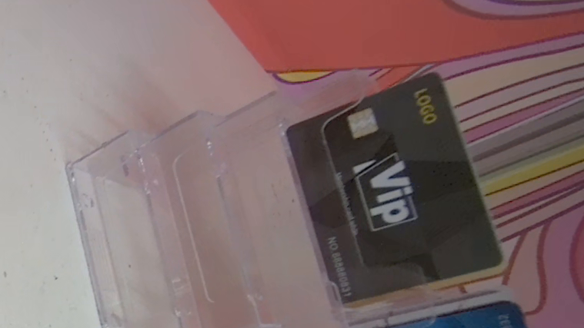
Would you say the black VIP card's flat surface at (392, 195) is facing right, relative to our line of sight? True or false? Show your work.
Normal (right, down, forward): [0.13, -0.39, -0.91]
Result: True.
